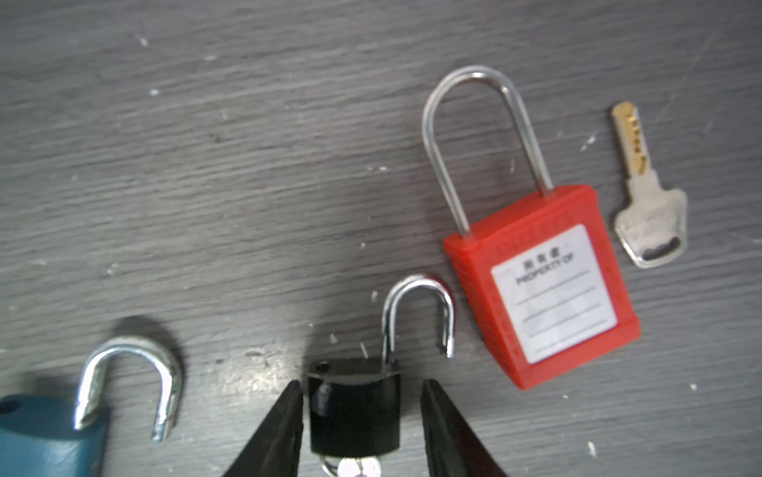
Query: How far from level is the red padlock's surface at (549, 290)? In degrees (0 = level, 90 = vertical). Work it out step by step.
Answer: Normal (right, down, forward): [0.05, 0.13, -0.99]
Up: [0.06, 0.13, -0.99]
Result: 1°
